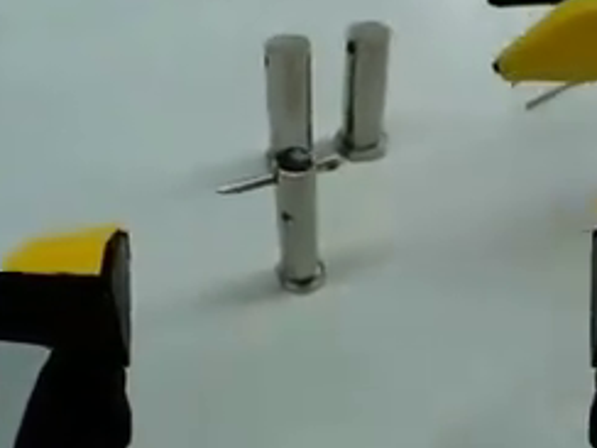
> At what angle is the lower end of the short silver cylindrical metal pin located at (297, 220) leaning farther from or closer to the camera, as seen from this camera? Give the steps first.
Ends: lower (301, 292); upper (293, 148)
Axis, upper to lower (right, down, forward): [0.03, 0.64, 0.77]
Result: 51 deg farther.
